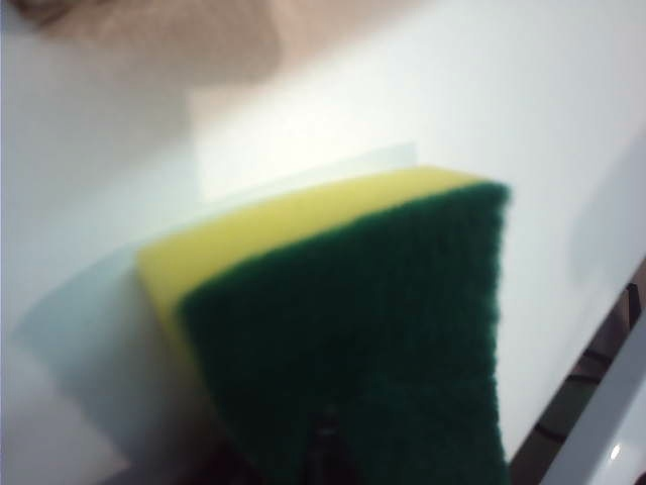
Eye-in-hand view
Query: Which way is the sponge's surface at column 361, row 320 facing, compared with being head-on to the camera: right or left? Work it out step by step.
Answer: Normal (right, down, forward): (0.56, 0.10, -0.82)
Result: right
